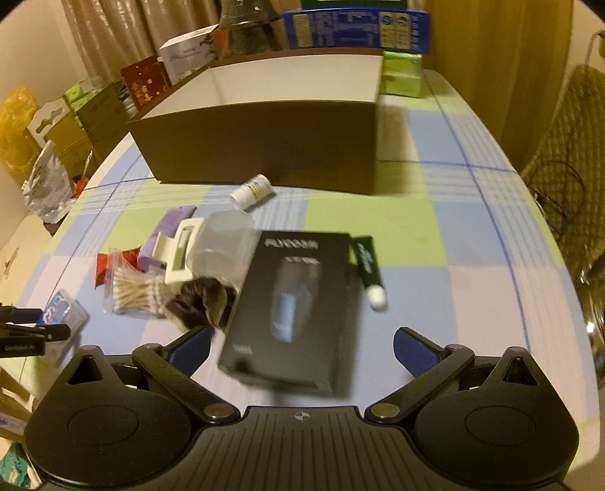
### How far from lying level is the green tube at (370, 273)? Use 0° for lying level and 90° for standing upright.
5 deg

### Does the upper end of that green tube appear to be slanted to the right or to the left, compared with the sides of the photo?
left

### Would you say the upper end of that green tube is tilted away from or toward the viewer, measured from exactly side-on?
away

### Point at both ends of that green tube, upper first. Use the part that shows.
(359, 235) and (380, 312)

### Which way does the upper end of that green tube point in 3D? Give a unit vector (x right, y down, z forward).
x=-0.07, y=-0.71, z=0.70

